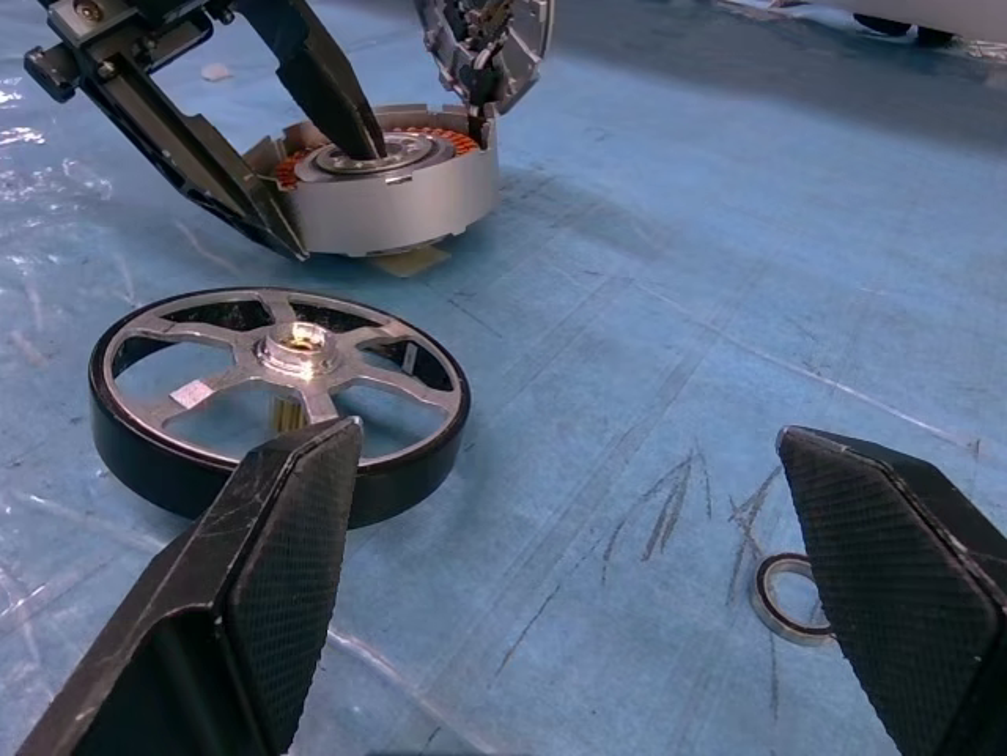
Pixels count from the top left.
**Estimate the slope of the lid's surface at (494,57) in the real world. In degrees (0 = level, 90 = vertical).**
82 degrees

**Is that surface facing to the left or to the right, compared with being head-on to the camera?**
left

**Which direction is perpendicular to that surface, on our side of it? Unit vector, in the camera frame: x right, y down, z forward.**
(-0.60, 0.41, -0.69)

